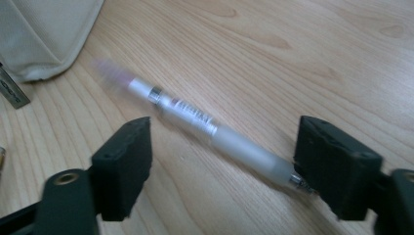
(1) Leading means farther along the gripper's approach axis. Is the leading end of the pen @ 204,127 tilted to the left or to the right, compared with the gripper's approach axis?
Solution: left
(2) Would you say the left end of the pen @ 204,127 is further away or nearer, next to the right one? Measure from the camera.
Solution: further away
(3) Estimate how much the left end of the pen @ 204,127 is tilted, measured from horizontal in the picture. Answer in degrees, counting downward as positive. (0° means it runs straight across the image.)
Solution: -31
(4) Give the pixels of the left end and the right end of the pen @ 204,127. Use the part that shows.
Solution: 97,62 and 313,192
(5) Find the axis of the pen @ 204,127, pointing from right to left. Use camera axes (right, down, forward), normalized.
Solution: x=-0.80, y=-0.46, z=0.38
